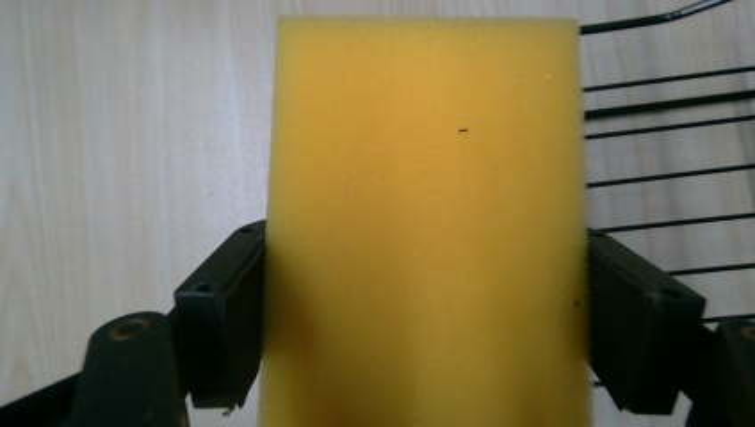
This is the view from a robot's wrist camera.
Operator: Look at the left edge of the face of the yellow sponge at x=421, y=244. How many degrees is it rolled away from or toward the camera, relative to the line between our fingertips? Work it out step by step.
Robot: Normal (right, down, forward): (-0.01, -0.07, -1.00)
Line between the fingertips: (1.00, 0.01, 0.01)
Result: Away from the camera by 1°
